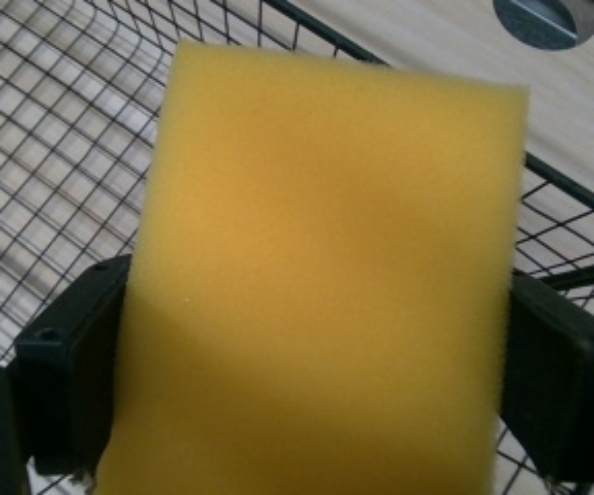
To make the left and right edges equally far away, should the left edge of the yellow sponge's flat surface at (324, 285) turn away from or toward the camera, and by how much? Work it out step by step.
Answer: Normal (right, down, forward): x=0.06, y=-0.06, z=-1.00
Result: Turn it away from the camera by 7°.
